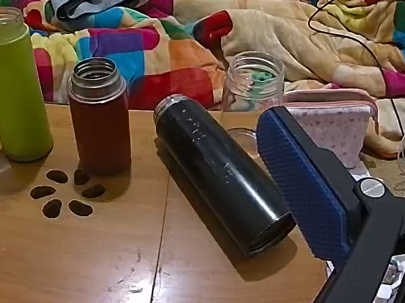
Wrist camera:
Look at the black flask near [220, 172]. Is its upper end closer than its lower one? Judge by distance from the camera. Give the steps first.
Ends: upper [163, 99]; lower [277, 243]
Axis, lower to upper (right, down, forward): (-0.50, -0.64, 0.58)
Result: Nope.
